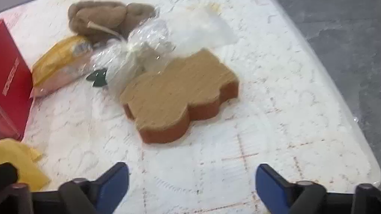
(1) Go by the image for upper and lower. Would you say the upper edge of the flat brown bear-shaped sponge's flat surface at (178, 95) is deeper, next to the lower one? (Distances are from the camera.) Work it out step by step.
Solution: Normal (right, down, forward): x=-0.11, y=-0.60, z=-0.79
Result: yep
